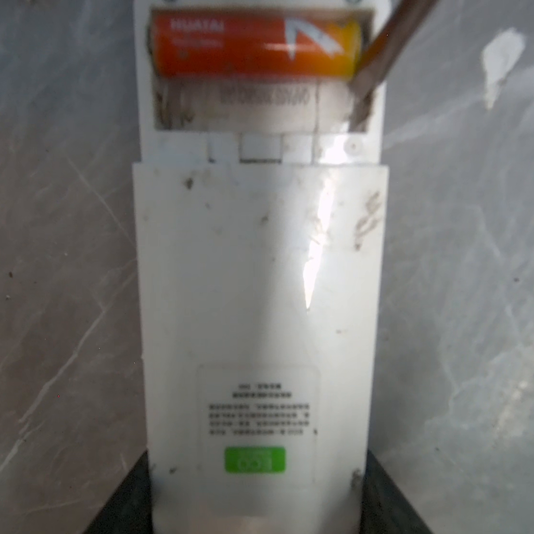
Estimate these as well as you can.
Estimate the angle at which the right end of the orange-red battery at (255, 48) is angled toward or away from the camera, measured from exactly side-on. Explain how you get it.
Ends: right (360, 52); left (149, 44)
Axis, left to right (right, down, forward): x=1.00, y=0.02, z=0.06
Result: Away from the camera by 1°.
